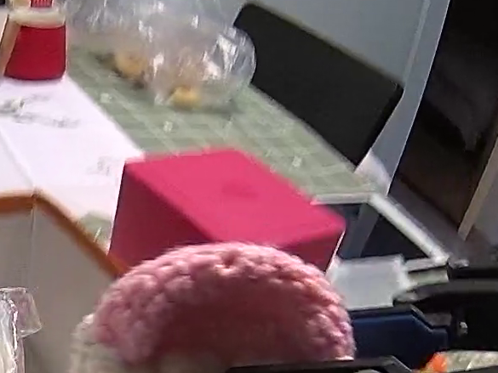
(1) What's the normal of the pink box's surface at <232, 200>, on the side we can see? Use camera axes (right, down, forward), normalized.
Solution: (0.28, -0.87, -0.41)
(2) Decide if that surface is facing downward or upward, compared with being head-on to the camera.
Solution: Up.
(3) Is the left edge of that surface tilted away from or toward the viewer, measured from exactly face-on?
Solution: Toward.
